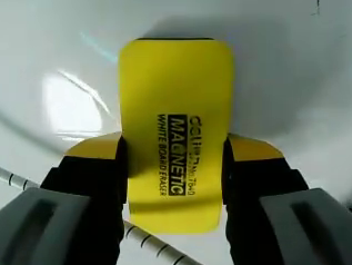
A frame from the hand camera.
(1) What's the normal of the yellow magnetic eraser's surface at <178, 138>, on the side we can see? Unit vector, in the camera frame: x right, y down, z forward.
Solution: x=0.01, y=0.39, z=-0.92
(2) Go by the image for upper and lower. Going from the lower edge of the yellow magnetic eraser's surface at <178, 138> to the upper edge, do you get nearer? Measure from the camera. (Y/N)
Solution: Y
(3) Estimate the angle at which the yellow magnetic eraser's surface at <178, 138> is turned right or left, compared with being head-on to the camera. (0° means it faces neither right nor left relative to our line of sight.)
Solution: 1° right
